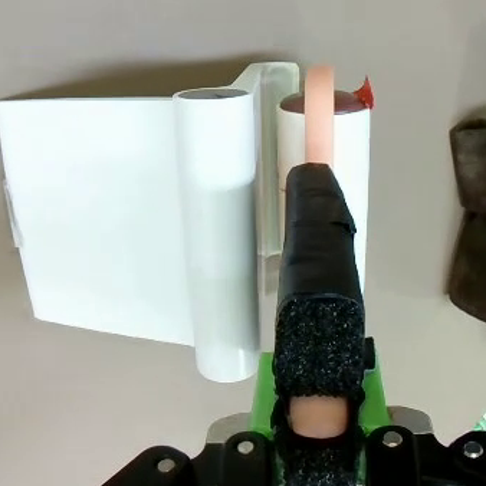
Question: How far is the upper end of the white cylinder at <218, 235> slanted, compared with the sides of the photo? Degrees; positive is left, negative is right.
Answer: 3

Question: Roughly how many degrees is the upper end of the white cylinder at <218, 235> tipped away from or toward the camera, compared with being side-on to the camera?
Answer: 26 degrees toward

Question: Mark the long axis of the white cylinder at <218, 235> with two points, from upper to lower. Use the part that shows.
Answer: <212, 89> and <228, 382>

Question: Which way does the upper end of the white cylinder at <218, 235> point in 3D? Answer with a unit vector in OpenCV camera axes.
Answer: [-0.03, -0.91, -0.41]

